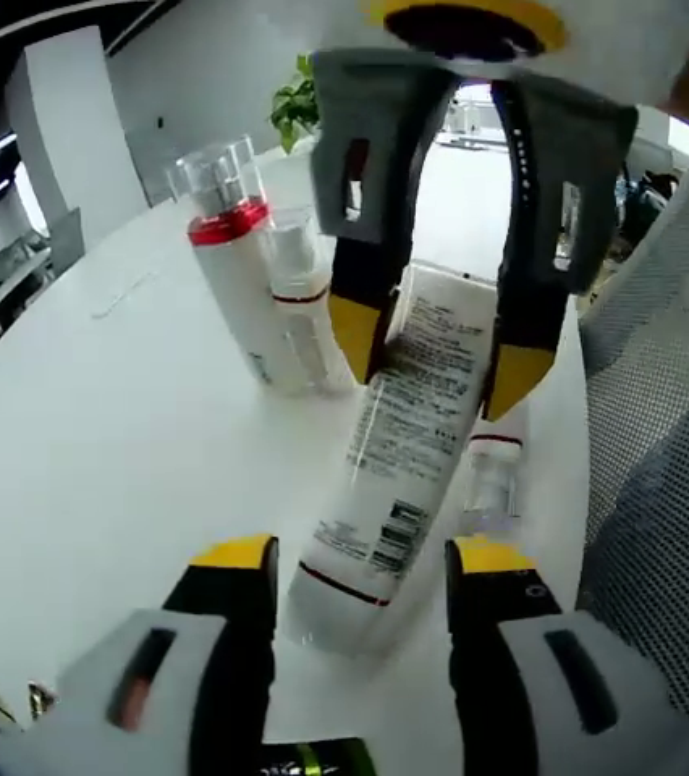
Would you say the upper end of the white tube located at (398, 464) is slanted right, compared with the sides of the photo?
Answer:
yes
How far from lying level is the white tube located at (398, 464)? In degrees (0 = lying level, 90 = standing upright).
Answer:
22 degrees
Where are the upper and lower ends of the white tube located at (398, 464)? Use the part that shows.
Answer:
(466, 276) and (318, 645)
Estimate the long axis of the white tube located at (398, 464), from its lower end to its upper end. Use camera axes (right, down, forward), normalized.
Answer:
[0.39, -0.90, 0.19]
